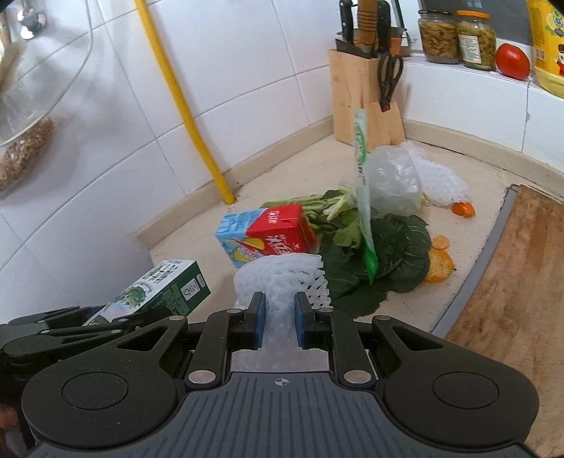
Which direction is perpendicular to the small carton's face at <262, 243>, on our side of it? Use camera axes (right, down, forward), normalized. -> [-0.17, 0.69, -0.71]
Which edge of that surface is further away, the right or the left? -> The left edge.
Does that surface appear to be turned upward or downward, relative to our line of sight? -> Downward.
